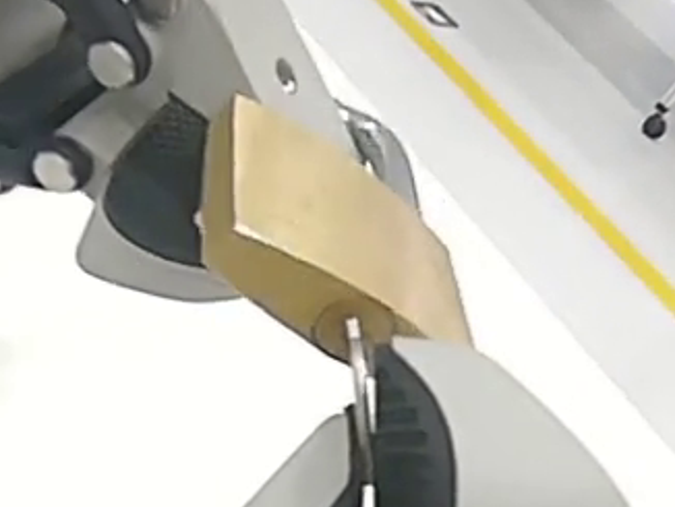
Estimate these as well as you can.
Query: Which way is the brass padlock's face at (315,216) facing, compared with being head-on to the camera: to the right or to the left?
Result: to the right
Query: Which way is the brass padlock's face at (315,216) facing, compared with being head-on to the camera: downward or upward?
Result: upward
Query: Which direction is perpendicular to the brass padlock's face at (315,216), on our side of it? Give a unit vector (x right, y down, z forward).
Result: (0.56, -0.55, -0.62)
